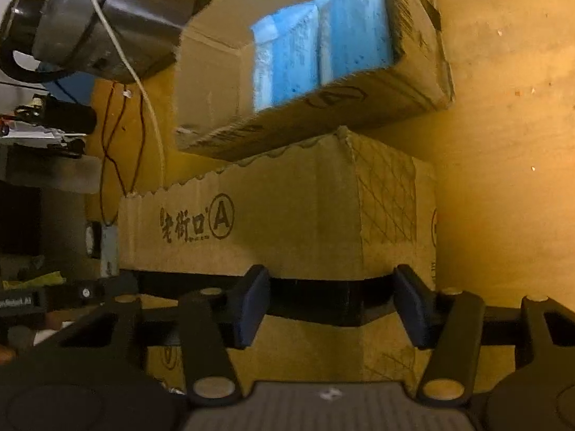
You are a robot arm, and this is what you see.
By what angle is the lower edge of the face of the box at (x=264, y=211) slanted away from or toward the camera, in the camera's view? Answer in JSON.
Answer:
{"direction": "toward", "degrees": 5}
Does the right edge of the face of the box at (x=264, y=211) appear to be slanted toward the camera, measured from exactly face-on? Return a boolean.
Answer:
True
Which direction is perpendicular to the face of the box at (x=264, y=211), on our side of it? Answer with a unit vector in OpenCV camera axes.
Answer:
[-0.70, -0.05, -0.71]
